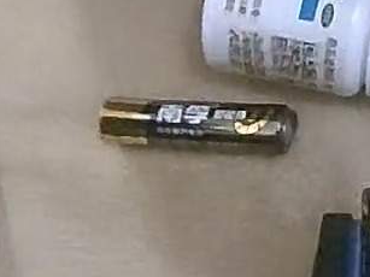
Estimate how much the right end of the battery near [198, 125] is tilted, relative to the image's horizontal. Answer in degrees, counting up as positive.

-4

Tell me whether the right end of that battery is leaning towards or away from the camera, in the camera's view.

Towards the camera

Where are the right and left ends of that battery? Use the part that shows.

[296, 131] and [100, 118]

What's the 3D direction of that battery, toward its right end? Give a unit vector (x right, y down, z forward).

x=0.91, y=0.06, z=-0.41

